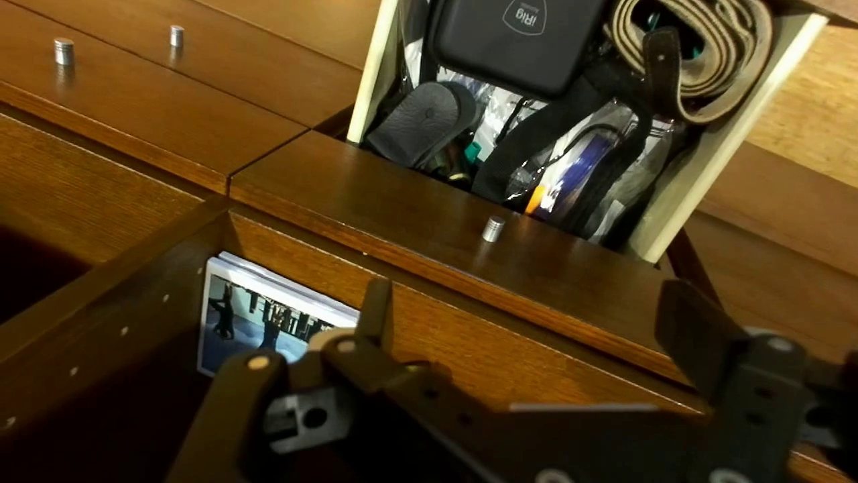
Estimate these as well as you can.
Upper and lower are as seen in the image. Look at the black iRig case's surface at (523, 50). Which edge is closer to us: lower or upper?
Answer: upper
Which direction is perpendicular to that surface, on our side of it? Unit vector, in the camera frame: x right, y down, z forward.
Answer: (0.01, 0.50, -0.86)
